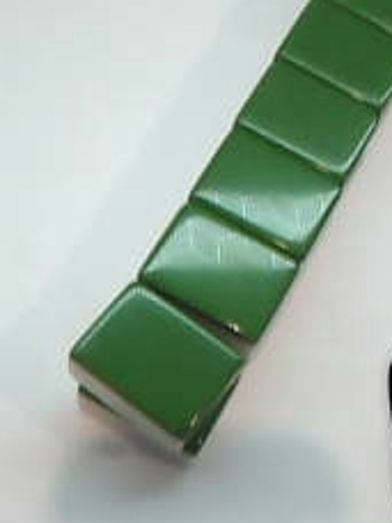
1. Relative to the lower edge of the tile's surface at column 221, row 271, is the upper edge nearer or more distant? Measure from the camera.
more distant
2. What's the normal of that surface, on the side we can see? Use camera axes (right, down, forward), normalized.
x=0.12, y=-0.41, z=-0.90
